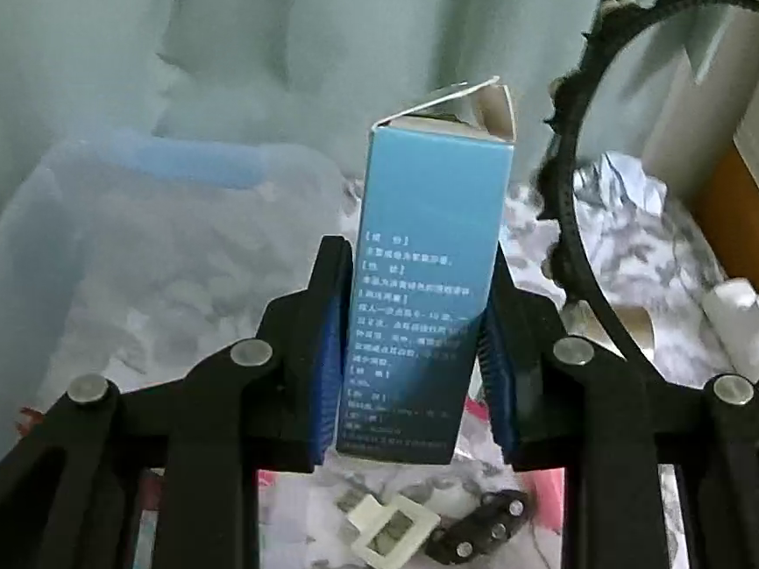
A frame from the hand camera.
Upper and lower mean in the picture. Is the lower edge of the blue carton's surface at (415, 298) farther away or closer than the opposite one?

farther away

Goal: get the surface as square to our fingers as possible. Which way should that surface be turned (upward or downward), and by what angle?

turn it downward by 13 degrees

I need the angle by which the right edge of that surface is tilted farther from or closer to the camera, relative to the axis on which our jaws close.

closer to the camera by 1 degree

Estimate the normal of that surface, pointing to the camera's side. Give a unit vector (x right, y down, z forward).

(-0.05, 0.36, -0.93)

